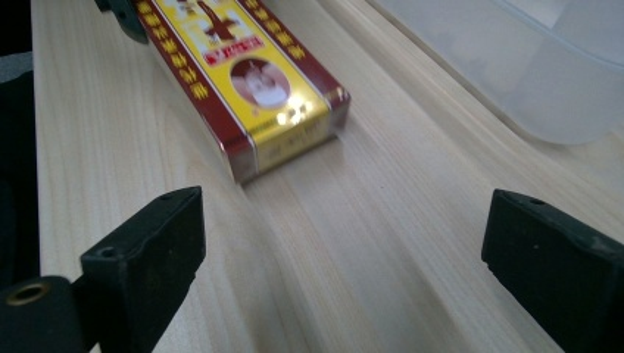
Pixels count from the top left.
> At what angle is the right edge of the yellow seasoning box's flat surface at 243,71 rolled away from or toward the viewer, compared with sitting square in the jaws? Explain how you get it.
Normal (right, down, forward): x=0.08, y=-0.45, z=-0.89
Line between the fingertips: x=1.00, y=0.01, z=0.01
Result: 4° away from the viewer
